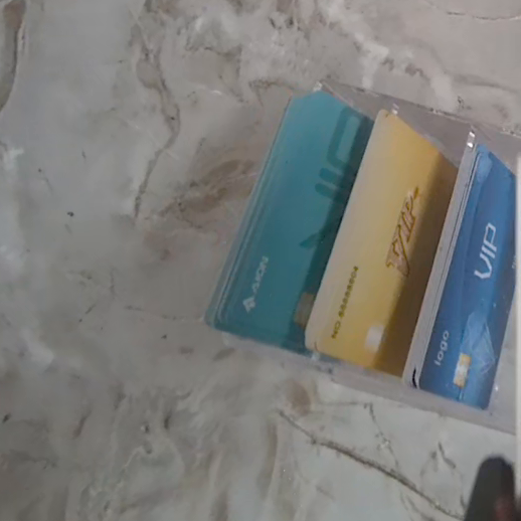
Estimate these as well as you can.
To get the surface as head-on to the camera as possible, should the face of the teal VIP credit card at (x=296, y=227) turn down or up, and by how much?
Turn it down by 2°

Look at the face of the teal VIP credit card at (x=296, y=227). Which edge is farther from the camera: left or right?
Right

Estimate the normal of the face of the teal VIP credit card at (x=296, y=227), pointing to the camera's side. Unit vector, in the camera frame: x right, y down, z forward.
(0.33, 0.01, -0.95)

